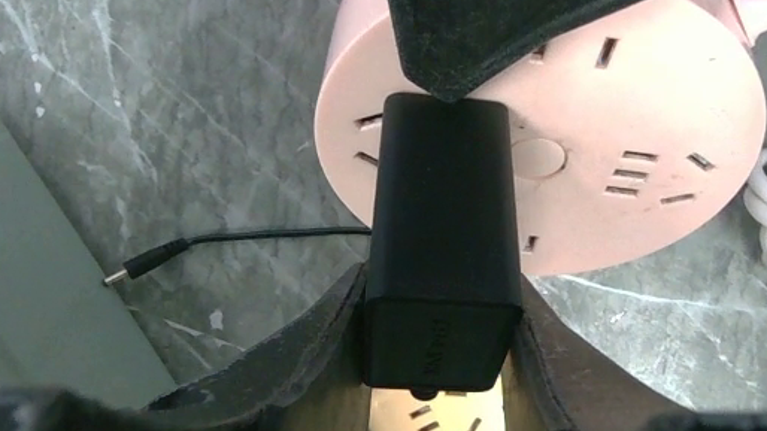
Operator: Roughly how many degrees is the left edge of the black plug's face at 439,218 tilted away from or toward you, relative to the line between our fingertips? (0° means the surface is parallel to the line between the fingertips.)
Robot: Toward by 6 degrees.
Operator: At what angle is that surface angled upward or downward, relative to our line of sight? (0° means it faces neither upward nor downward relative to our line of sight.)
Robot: Up by 35 degrees.
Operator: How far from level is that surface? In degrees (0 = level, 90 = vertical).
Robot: 38 degrees.
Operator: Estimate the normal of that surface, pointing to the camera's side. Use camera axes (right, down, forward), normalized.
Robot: (0.01, -0.58, -0.82)
